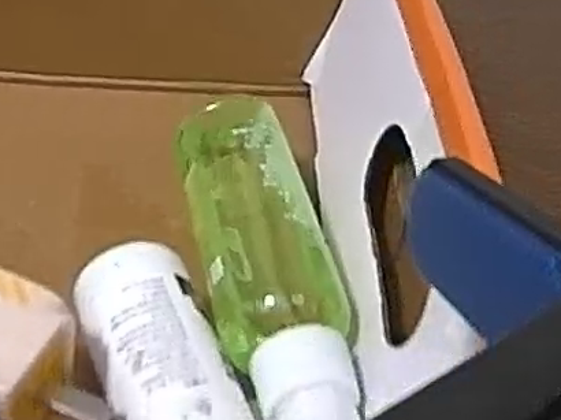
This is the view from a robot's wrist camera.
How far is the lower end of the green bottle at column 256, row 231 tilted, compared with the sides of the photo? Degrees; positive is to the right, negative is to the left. 16
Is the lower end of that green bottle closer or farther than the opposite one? Closer.
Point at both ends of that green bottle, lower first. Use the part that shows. column 293, row 361 and column 218, row 100
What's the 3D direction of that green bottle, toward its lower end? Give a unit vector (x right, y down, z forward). x=0.23, y=0.71, z=-0.67
